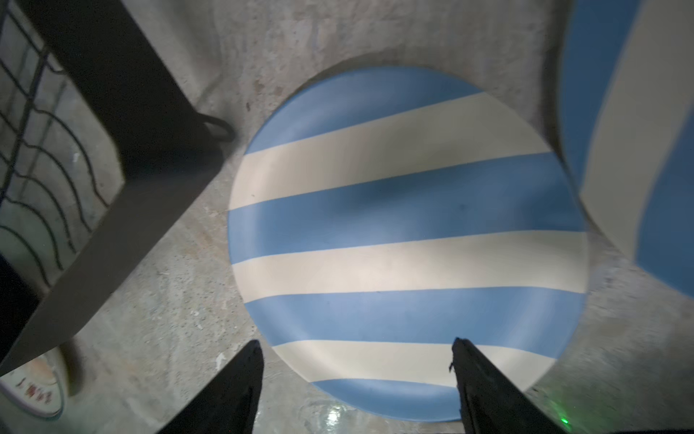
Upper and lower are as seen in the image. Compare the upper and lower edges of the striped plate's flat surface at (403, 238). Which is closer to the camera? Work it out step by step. Normal (right, down, forward): [-0.29, 0.28, -0.92]
Result: the upper edge
